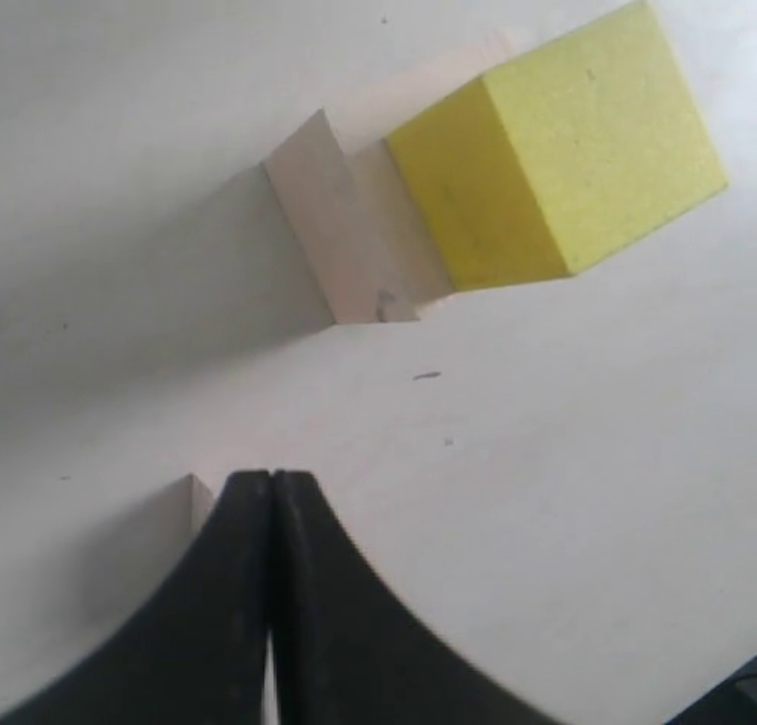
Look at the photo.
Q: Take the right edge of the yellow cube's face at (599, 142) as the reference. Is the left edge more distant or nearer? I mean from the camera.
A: nearer
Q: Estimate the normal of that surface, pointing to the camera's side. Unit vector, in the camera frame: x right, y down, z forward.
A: x=0.40, y=0.00, z=-0.92
